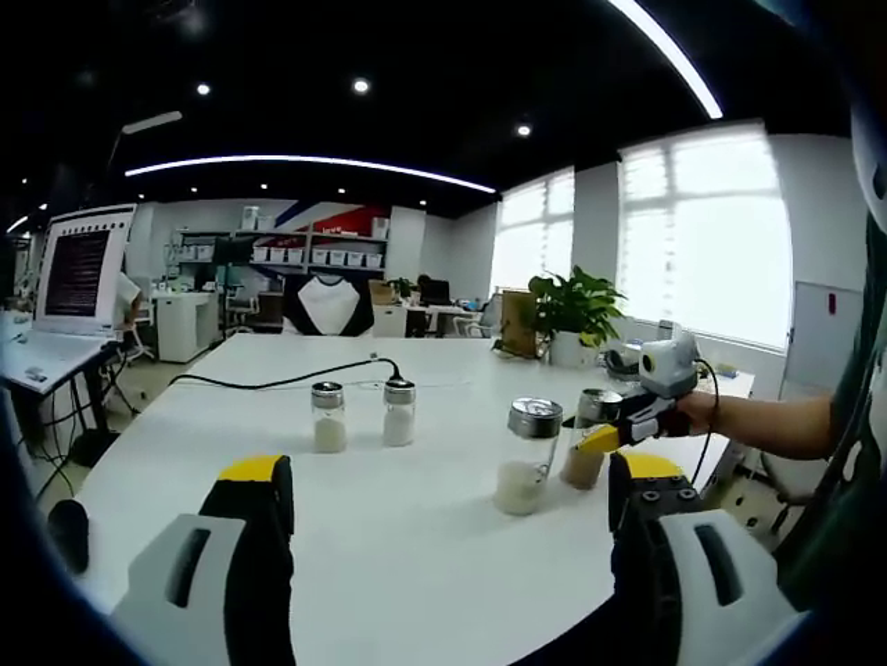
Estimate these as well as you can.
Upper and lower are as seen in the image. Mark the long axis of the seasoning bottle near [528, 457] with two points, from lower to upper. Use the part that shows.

[512, 514] and [541, 398]

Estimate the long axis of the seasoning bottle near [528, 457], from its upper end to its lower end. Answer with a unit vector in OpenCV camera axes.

[-0.11, 0.99, 0.11]

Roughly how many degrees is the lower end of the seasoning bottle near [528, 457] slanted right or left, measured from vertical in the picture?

14° left

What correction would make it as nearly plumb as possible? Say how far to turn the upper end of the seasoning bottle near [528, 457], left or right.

0°

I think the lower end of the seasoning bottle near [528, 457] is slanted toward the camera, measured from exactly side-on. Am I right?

no

